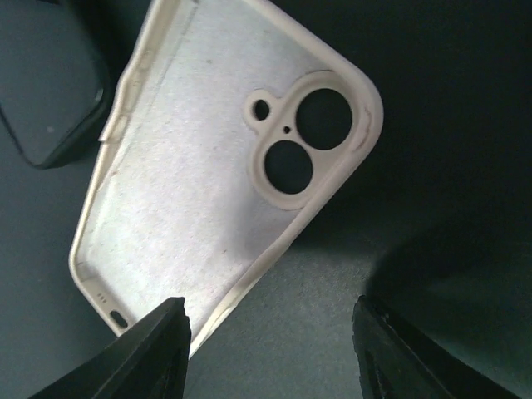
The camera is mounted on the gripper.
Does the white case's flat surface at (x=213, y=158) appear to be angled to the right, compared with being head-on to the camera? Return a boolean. False
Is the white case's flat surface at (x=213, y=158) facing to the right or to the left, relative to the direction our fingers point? Left.
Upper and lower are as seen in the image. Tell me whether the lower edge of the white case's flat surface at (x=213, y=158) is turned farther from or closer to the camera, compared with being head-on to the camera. Farther.
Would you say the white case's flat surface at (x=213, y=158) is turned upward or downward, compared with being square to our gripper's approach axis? Up.
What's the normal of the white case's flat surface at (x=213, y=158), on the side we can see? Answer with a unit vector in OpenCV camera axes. [-0.46, 0.27, -0.85]
